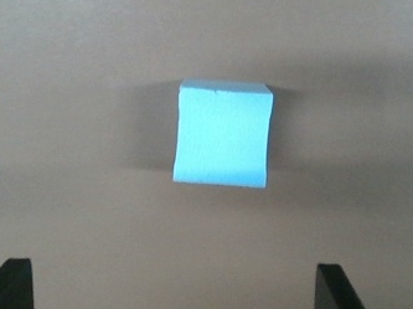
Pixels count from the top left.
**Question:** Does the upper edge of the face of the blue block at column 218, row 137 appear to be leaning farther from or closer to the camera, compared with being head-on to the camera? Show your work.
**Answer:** Normal (right, down, forward): (0.06, 0.25, -0.97)
Result: closer to the camera

